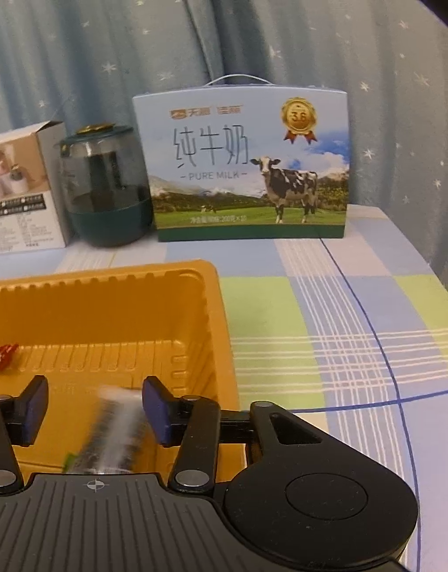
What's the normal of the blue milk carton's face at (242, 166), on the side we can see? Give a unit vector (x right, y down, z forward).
(0.04, 0.54, -0.84)
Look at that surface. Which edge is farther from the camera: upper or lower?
The lower edge.
